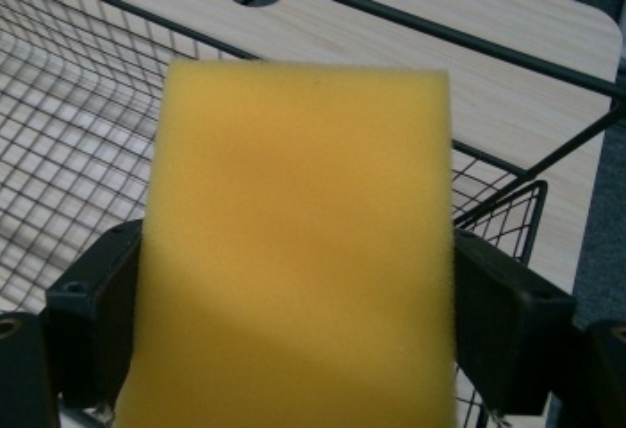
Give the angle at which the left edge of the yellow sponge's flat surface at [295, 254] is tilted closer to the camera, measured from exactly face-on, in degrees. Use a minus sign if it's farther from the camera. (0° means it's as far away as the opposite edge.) 4
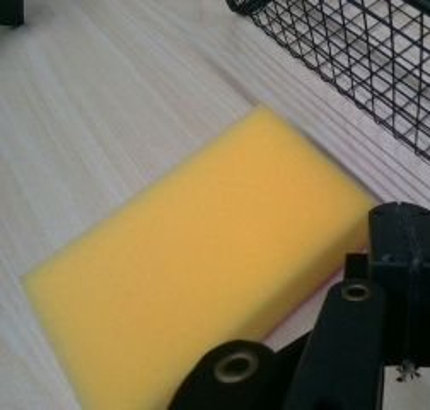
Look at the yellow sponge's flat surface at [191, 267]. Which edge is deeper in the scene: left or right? left
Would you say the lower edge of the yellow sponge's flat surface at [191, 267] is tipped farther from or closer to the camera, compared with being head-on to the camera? closer
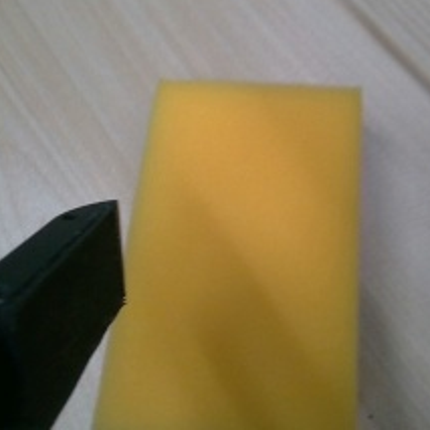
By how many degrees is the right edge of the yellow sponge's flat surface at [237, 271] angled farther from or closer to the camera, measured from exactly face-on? 7 degrees closer
